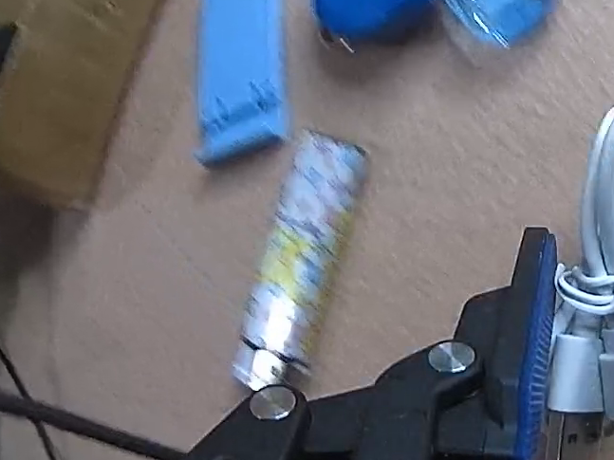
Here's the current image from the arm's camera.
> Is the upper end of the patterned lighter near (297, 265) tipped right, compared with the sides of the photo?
yes
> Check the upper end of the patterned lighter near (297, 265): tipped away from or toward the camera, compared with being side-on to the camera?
toward
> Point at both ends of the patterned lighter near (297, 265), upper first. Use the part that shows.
(338, 137) and (263, 395)
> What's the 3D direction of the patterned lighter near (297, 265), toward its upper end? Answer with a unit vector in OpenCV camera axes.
(0.32, -0.94, -0.09)
